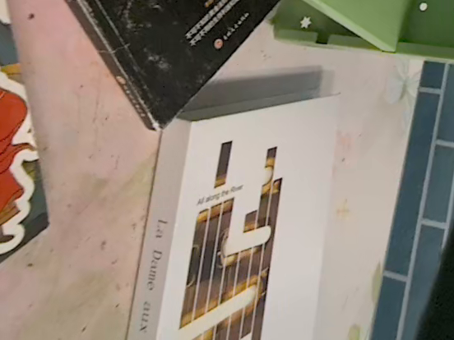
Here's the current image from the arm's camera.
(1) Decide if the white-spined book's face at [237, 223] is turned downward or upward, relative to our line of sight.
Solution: down
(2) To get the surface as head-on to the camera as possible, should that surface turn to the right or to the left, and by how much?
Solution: turn it 51° left
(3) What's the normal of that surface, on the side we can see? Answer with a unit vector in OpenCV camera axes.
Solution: (0.73, 0.22, -0.65)
